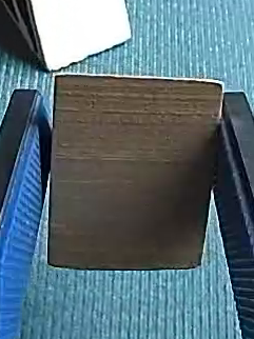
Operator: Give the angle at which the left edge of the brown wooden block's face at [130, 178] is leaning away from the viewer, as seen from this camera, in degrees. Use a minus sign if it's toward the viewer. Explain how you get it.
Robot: Normal (right, down, forward): [0.04, 0.42, -0.91]
Result: -3
